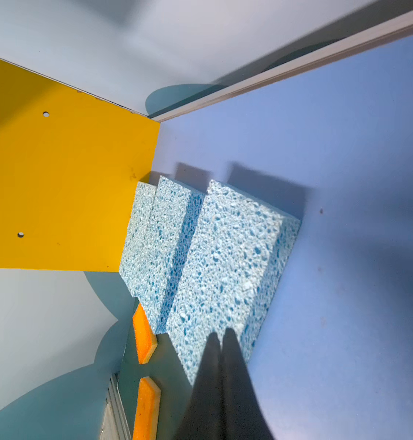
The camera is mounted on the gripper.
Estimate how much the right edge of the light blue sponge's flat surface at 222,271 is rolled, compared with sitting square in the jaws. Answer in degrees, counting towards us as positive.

53

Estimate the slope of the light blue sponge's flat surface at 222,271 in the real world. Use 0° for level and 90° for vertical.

2°.

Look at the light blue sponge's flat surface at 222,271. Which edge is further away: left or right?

Left.

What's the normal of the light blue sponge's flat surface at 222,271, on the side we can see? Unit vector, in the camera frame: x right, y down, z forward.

[-0.81, -0.10, -0.57]

